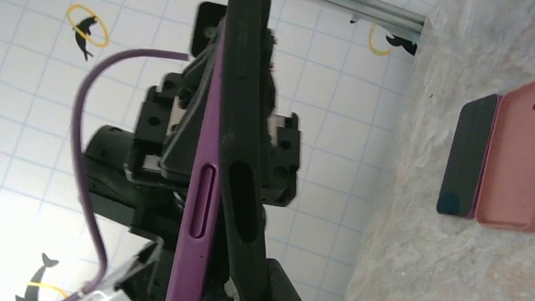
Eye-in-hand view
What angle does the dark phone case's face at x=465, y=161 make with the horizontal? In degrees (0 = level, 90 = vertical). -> 1 degree
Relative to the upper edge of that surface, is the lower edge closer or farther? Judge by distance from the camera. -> closer
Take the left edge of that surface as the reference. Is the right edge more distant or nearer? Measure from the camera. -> nearer
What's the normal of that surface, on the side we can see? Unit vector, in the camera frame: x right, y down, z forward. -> x=-0.95, y=-0.30, z=-0.05
